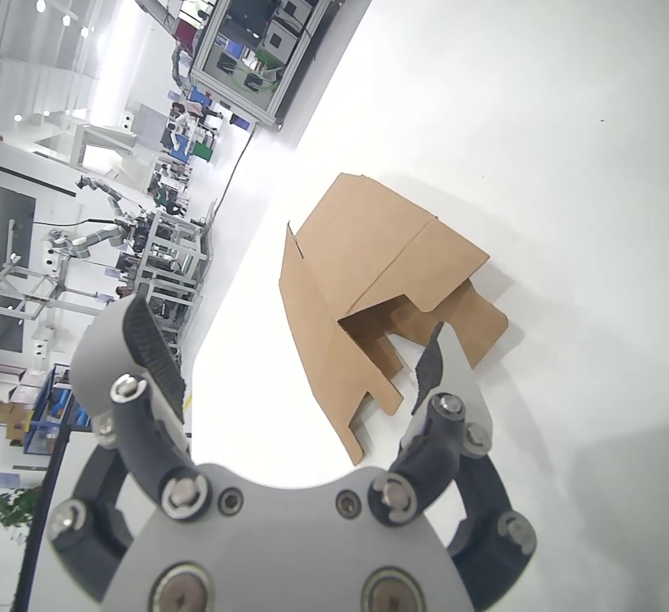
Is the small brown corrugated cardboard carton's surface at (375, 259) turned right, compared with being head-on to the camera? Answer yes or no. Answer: No
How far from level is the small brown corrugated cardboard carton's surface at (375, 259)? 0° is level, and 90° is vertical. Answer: 6 deg
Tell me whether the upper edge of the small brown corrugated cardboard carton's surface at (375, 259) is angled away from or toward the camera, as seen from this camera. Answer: Away
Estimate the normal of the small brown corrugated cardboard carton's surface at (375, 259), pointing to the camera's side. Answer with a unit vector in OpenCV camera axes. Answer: [-0.68, -0.34, -0.66]
